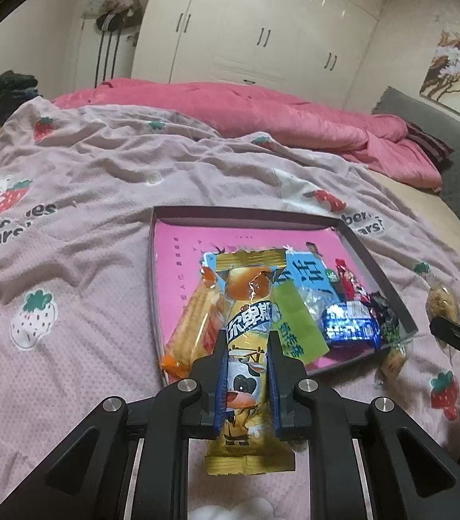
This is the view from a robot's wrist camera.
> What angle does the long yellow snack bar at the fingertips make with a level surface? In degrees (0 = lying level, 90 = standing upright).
5 degrees
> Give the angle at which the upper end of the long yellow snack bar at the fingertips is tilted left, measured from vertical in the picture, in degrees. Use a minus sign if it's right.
0
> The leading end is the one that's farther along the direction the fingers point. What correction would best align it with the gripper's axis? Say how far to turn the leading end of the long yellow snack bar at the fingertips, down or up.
Turn it 39 degrees down
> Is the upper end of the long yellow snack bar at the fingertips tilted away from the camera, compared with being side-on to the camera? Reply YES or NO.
YES
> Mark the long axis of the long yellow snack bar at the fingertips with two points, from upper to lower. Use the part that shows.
(248,248) and (246,476)
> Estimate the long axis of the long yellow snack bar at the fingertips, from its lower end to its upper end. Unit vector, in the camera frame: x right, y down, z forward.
x=0.05, y=-0.78, z=0.62
